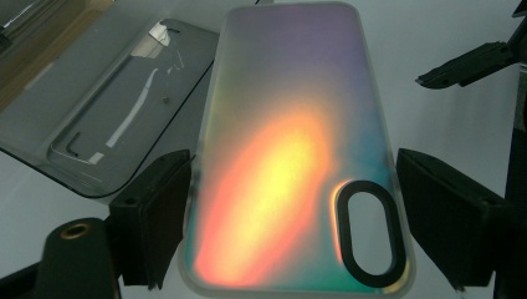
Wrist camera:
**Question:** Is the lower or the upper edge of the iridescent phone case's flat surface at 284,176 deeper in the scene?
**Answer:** upper

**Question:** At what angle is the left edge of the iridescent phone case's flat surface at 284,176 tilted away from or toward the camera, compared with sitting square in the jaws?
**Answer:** 2 deg away

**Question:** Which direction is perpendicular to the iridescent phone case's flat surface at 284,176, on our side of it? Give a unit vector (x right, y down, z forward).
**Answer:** [-0.04, -0.49, -0.87]

